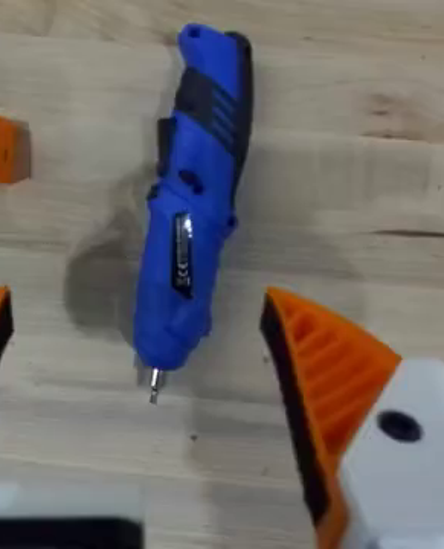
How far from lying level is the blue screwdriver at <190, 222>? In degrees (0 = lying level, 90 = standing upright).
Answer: 3°
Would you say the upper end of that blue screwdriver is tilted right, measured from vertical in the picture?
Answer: Yes
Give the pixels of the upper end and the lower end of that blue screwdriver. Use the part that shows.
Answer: <228, 28> and <154, 403>
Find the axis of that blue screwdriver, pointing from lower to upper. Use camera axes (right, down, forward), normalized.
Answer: (0.20, -0.98, -0.05)
